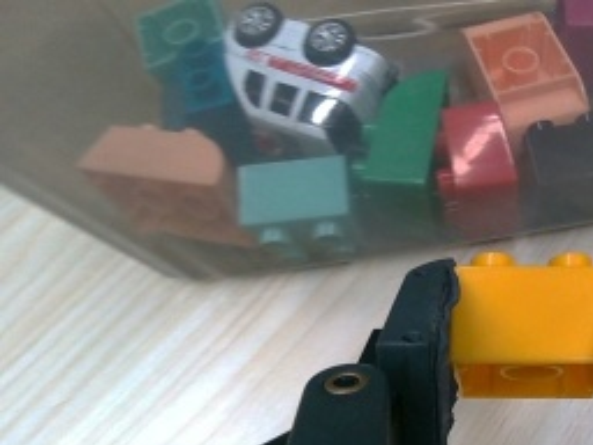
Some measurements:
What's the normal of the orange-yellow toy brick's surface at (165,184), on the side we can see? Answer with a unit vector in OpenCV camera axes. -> [-0.03, 0.88, -0.47]
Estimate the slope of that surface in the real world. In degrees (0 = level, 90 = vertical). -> 85 degrees
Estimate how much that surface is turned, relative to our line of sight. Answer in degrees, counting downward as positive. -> 59
